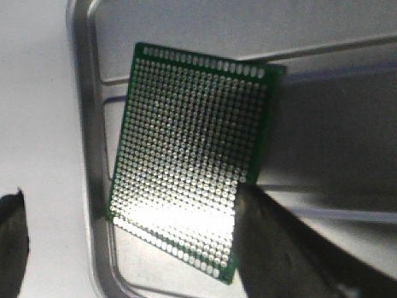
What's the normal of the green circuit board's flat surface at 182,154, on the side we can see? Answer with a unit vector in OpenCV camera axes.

(-0.46, 0.12, -0.88)

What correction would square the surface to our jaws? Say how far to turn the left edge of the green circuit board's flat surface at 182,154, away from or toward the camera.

turn it toward the camera by 37°

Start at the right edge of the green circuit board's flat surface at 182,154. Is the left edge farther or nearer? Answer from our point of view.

farther

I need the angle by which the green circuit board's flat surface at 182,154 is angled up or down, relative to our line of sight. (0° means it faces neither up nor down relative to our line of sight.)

down by 9°

